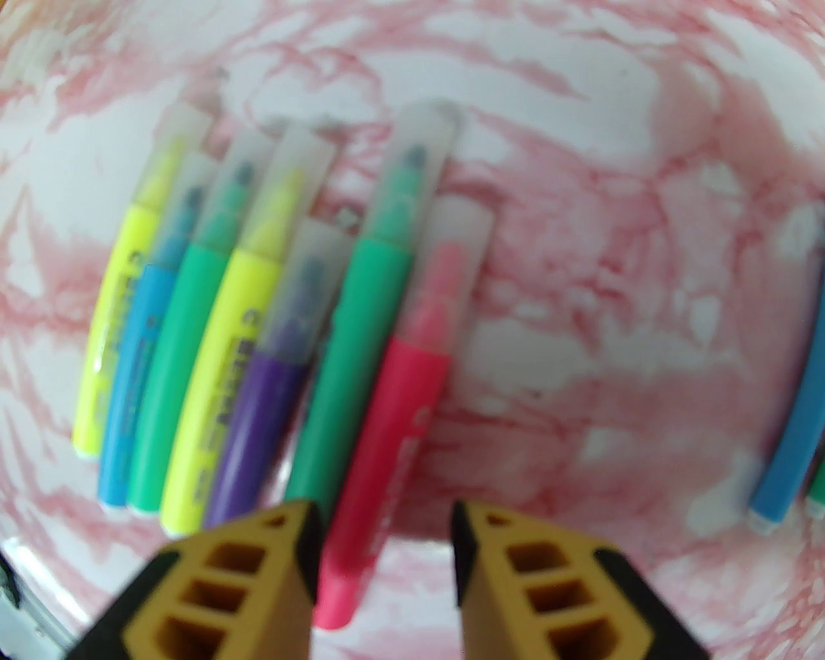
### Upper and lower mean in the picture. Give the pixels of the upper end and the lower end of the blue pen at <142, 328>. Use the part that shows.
<206, 155> and <109, 505>

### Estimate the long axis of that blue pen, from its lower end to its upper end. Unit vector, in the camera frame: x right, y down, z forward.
(0.37, -0.93, -0.05)

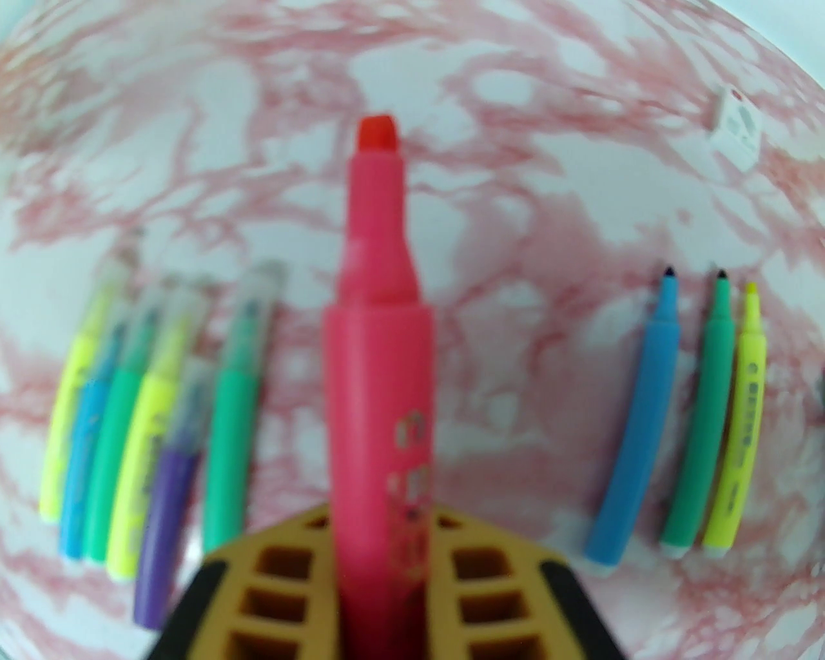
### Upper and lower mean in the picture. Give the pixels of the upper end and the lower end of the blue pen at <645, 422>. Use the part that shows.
<671, 267> and <593, 569>

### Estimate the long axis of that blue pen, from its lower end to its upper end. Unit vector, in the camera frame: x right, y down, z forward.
(0.31, -0.94, 0.17)

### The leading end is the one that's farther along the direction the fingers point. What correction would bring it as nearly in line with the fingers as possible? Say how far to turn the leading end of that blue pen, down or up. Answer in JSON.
{"turn": "down", "degrees": 51}

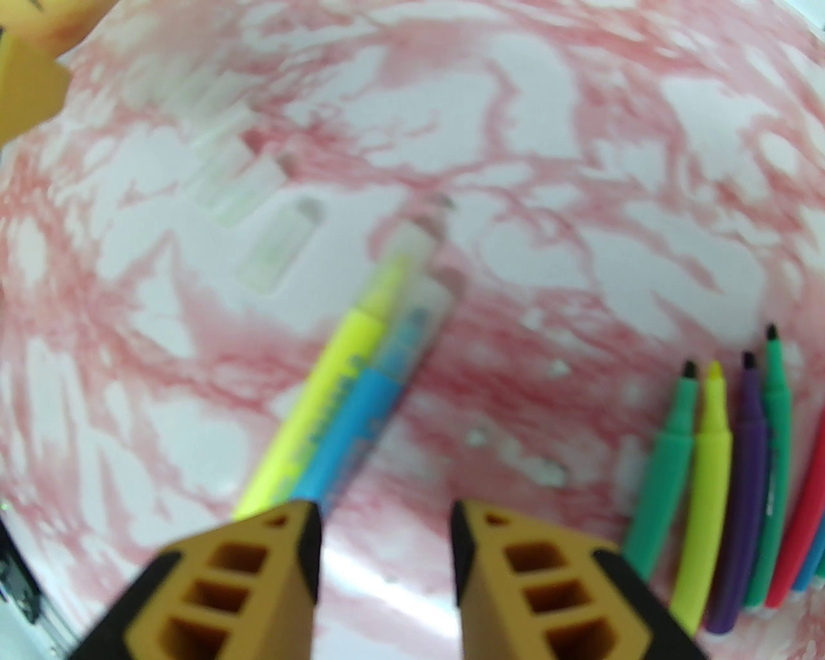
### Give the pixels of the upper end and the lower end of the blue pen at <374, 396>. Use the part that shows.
<440, 282> and <306, 507>

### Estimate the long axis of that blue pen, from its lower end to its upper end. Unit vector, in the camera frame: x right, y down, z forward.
(0.50, -0.86, 0.13)

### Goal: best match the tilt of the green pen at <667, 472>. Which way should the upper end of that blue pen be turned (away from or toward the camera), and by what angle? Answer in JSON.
{"turn": "away", "degrees": 1}

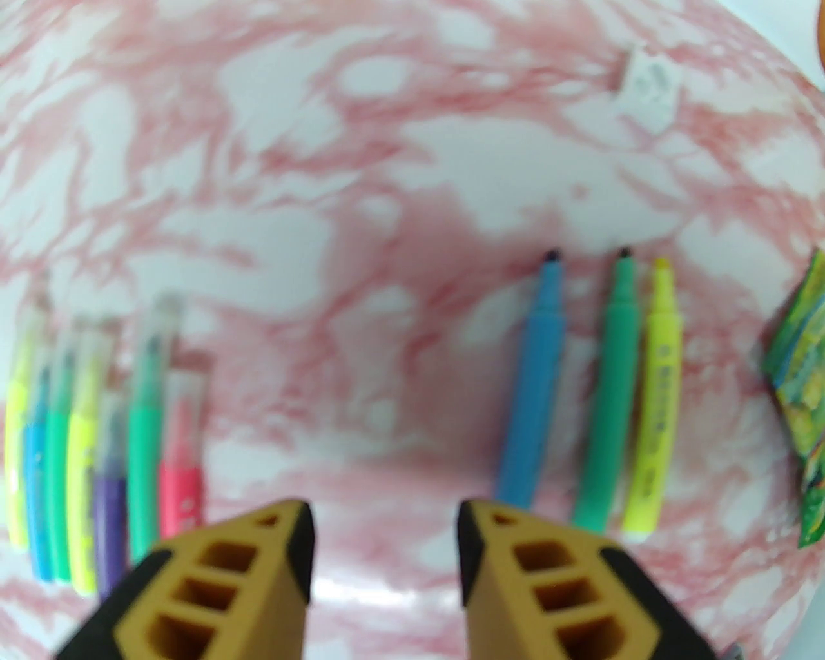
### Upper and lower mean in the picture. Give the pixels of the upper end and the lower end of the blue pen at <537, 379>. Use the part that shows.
<555, 250> and <508, 505>

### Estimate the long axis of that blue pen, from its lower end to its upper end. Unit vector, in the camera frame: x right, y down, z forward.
(0.20, -0.98, 0.10)

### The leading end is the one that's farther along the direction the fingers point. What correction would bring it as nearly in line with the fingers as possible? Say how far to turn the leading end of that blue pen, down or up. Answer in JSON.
{"turn": "down", "degrees": 55}

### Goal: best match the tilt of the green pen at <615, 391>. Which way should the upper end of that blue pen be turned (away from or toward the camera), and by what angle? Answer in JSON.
{"turn": "away", "degrees": 1}

